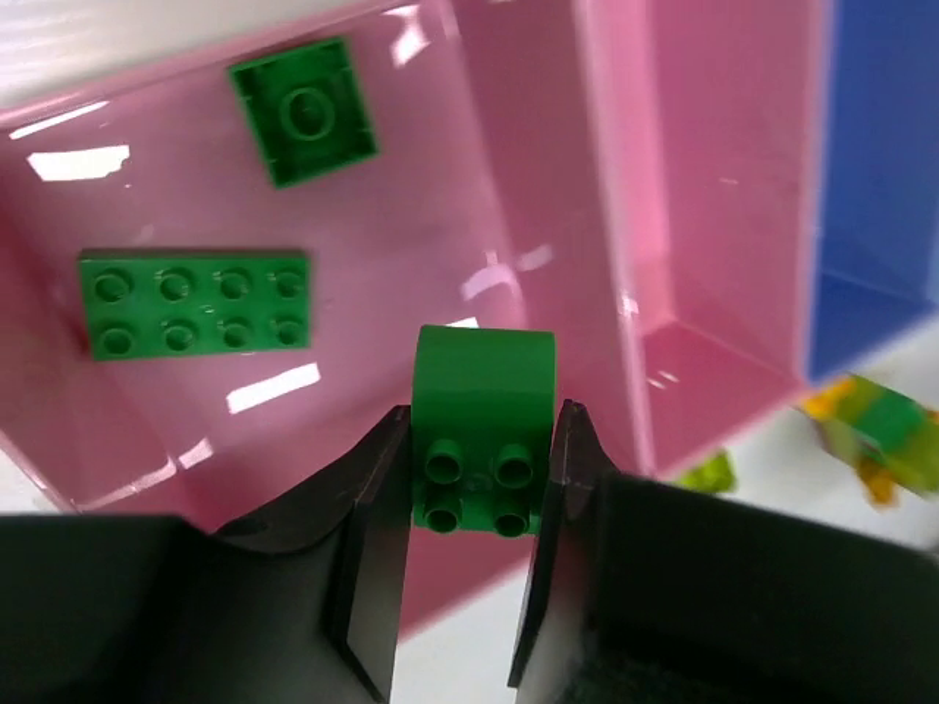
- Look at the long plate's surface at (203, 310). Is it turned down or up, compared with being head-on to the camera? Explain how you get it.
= Normal (right, down, forward): x=0.40, y=0.40, z=-0.82
Result: Down
